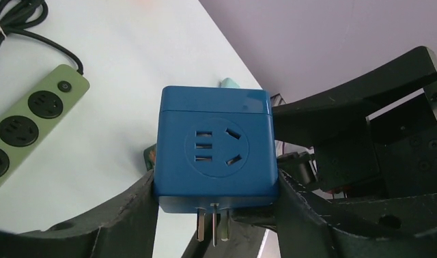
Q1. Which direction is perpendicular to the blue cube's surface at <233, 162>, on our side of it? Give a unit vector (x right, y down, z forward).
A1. [0.06, -0.44, -0.90]

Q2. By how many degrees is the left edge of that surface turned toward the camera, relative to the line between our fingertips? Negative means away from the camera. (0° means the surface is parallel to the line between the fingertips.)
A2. 4

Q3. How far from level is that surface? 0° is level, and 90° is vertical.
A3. 39°

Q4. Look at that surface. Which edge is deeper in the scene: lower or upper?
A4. The upper edge

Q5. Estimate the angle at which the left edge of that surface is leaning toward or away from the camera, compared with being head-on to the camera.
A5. Toward the camera by 6°

